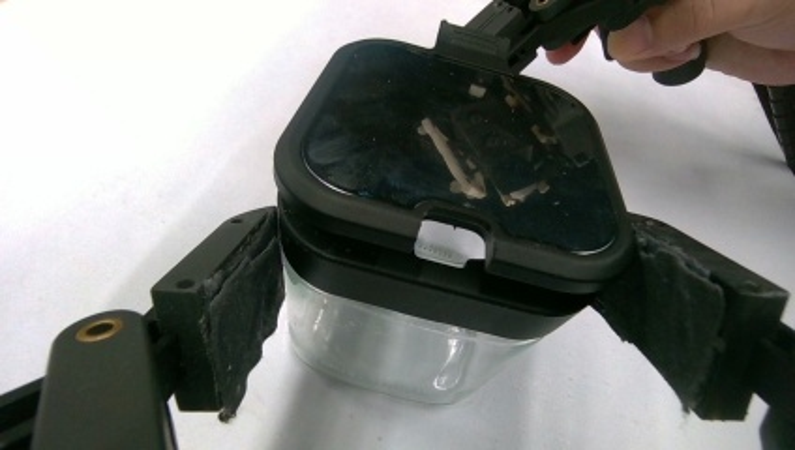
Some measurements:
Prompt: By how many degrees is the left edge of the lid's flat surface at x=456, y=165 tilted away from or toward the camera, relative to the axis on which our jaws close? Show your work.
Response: Normal (right, down, forward): [0.16, -0.58, -0.80]
Line between the fingertips: [1.00, 0.00, 0.00]
Result: Toward by 9°

